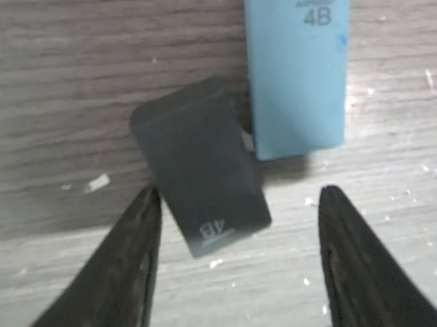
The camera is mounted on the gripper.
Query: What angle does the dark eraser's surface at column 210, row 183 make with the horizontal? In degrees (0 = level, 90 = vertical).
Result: 4 degrees
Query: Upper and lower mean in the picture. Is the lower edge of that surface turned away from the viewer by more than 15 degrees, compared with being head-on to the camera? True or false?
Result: true
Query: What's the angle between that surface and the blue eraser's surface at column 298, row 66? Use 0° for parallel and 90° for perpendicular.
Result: 4 degrees
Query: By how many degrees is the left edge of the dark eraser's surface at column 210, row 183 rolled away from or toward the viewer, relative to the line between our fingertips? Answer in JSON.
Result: {"direction": "toward", "degrees": 8}
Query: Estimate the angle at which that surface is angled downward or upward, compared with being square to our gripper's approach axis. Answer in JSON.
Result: {"direction": "up", "degrees": 13}
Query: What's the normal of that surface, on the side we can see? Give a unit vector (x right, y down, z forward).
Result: [0.11, 0.57, -0.81]
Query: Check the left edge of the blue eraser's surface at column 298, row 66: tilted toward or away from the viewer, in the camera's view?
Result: toward
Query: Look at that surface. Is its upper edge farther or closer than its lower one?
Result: closer
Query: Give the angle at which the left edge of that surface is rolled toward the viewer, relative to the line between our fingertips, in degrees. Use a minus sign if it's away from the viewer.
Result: 9
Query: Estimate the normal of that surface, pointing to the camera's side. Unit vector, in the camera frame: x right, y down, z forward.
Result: [0.13, 0.63, -0.77]
